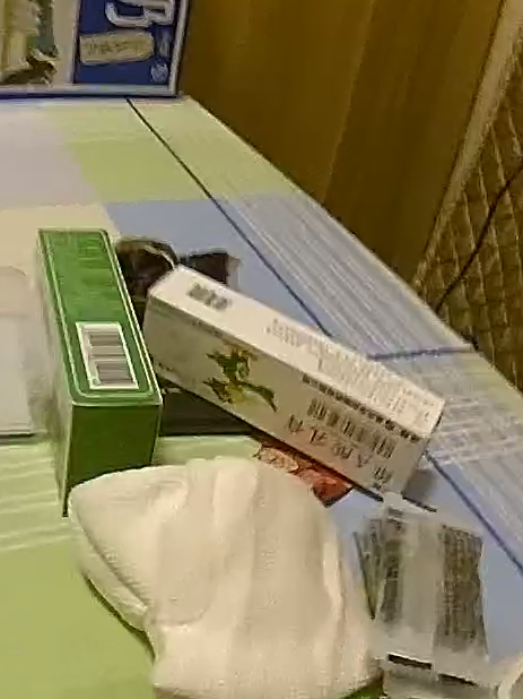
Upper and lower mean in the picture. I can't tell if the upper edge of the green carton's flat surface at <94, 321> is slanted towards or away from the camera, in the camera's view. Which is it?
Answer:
away
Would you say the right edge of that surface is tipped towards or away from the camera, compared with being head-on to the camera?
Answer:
away
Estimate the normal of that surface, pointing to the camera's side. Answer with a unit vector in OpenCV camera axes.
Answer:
(0.23, -0.79, -0.57)
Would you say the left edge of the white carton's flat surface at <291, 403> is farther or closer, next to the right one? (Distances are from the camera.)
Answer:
farther
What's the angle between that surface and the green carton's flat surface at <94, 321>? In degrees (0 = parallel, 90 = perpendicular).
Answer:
90°
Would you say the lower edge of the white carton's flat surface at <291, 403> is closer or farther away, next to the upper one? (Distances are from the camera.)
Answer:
farther away
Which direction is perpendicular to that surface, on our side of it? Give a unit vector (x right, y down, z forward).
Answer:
(-0.40, 0.45, -0.80)
